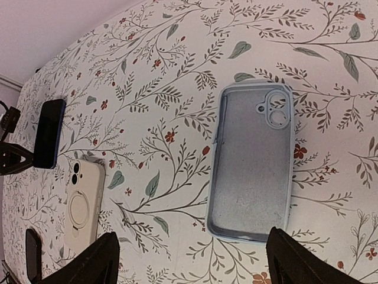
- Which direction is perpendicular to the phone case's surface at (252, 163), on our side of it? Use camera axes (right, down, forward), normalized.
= x=-0.46, y=-0.22, z=-0.86
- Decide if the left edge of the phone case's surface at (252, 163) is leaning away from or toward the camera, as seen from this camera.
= away
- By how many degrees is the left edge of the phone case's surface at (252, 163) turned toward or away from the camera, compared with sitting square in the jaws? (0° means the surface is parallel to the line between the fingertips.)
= away by 26°
